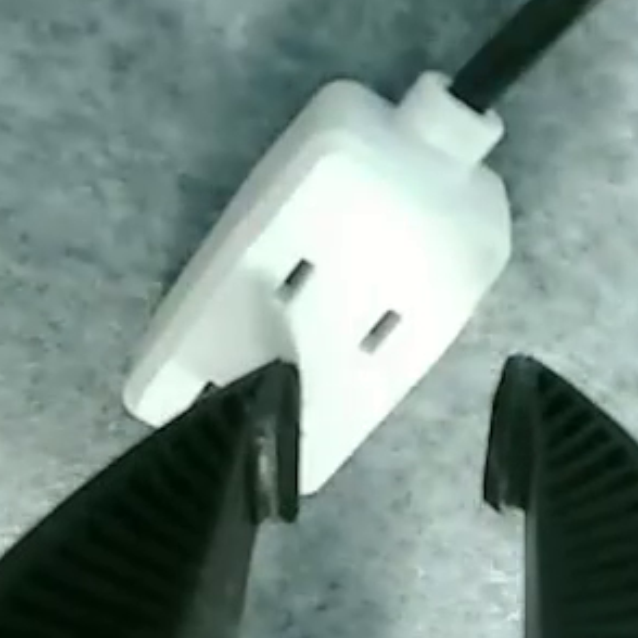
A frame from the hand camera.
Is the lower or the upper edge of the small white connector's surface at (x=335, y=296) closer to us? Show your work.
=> Normal (right, down, forward): (-0.13, 0.59, -0.80)
Result: the upper edge
